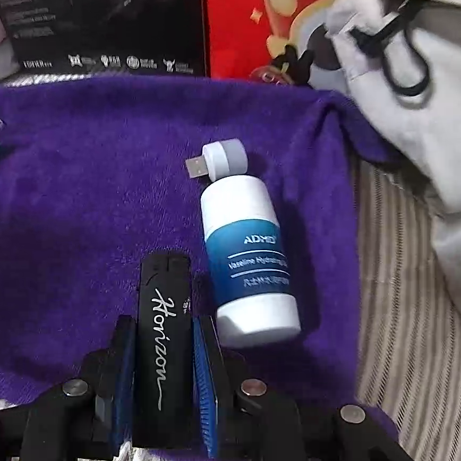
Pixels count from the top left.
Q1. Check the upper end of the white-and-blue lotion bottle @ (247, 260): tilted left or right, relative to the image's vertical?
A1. Left.

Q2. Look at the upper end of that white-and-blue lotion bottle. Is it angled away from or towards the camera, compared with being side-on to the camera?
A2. Away from the camera.

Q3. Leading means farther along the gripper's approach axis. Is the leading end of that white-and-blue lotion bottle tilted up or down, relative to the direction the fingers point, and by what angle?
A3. 47° up.

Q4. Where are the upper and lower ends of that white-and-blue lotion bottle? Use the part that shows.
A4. (230, 175) and (260, 345)

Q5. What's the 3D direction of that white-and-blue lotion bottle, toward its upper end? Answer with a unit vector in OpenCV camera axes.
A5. x=-0.14, y=-0.86, z=0.49

